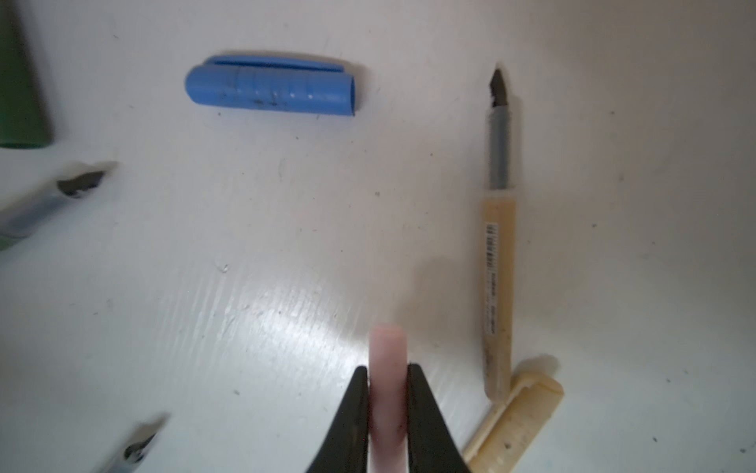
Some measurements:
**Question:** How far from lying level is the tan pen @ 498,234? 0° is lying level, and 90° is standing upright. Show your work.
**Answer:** Ends: upper 501,67; lower 496,402
Axis, lower to upper (right, down, forward): x=-0.05, y=-0.99, z=-0.16
Up: x=-0.03, y=0.17, z=-0.98
Result: 1°

